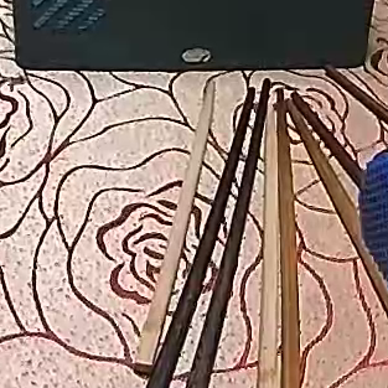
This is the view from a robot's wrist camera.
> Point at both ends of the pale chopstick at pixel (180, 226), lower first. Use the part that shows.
(140, 373) and (214, 77)
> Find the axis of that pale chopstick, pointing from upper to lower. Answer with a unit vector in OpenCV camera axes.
x=-0.14, y=0.64, z=-0.75
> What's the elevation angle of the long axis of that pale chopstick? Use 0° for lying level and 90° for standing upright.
1°.
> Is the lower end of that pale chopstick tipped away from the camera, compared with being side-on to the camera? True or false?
False.
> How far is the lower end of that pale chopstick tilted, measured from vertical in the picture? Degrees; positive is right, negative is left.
-14
